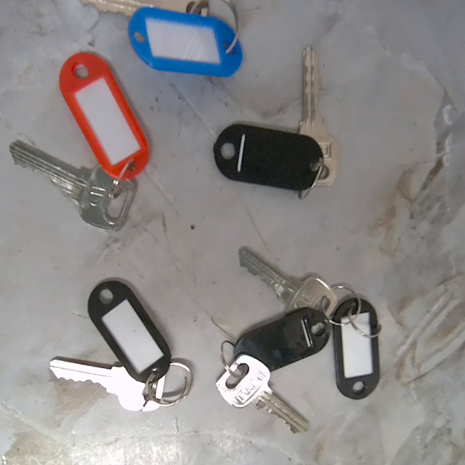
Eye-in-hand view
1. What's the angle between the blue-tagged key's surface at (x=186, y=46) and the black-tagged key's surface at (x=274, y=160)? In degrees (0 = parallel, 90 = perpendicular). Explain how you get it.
Normal (right, down, forward): [0.48, -0.25, -0.84]
Other normal: [0.09, -0.07, -0.99]
Result: 26°.
